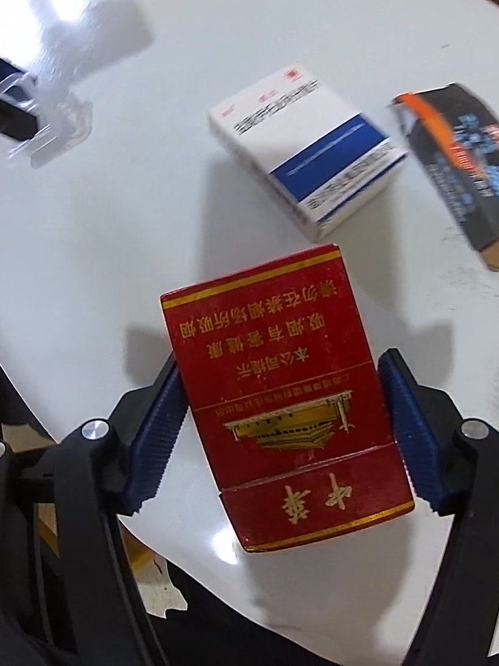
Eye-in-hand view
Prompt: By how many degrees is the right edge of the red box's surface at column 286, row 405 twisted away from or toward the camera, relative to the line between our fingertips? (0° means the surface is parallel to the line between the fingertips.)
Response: 1° toward the camera.

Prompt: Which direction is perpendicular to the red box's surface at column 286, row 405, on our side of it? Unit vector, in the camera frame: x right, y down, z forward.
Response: (-0.12, -0.07, -0.99)

